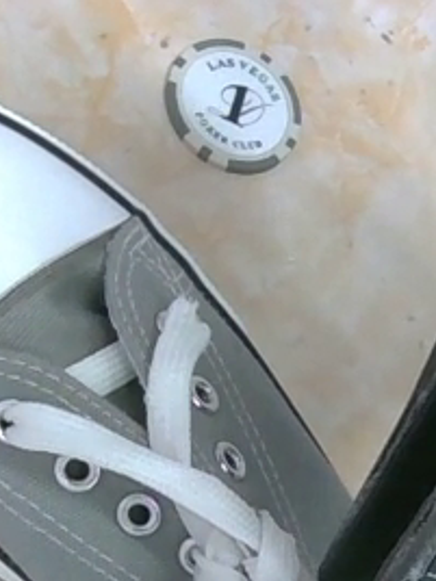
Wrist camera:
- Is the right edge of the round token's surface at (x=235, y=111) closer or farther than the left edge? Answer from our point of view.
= farther
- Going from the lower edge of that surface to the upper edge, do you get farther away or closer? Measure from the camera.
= farther away
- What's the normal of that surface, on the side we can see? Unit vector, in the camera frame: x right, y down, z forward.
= x=0.26, y=-0.35, z=-0.90
